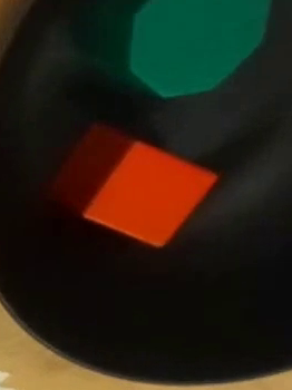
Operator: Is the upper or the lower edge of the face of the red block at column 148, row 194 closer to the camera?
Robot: Upper
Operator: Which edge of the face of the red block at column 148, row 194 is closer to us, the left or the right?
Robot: Left
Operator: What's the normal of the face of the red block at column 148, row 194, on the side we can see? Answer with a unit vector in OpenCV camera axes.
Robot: (0.39, 0.37, -0.85)
